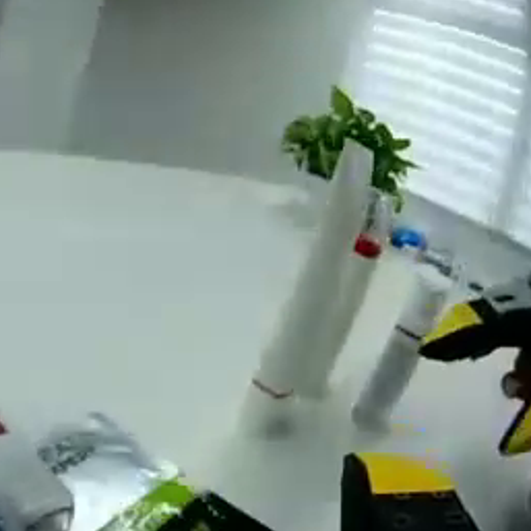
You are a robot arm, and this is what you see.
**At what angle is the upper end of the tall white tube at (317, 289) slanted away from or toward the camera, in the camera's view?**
toward by 17 degrees

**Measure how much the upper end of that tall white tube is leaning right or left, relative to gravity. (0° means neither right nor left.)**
0 degrees

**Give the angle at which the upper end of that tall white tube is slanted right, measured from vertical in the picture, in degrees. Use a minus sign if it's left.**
21

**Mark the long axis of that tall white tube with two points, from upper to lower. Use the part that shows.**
(364, 146) and (255, 427)

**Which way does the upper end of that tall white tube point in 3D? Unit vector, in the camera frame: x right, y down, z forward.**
x=0.32, y=-0.91, z=-0.25

